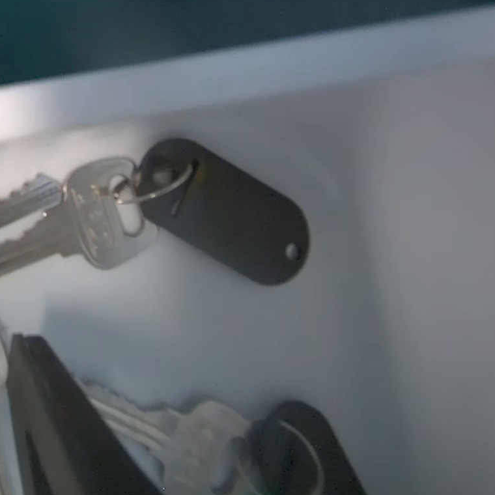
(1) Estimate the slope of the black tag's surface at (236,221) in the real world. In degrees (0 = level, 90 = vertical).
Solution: 1°
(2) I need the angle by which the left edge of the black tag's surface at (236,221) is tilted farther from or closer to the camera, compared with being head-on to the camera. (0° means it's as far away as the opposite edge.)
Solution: closer to the camera by 38°
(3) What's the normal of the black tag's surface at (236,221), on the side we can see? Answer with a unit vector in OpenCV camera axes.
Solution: x=0.62, y=0.14, z=-0.77
